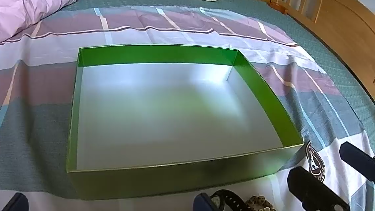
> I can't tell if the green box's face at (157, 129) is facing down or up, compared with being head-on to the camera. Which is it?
up
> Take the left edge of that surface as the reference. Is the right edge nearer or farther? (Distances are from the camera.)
farther
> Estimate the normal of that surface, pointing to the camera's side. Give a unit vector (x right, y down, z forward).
(0.24, -0.70, -0.67)
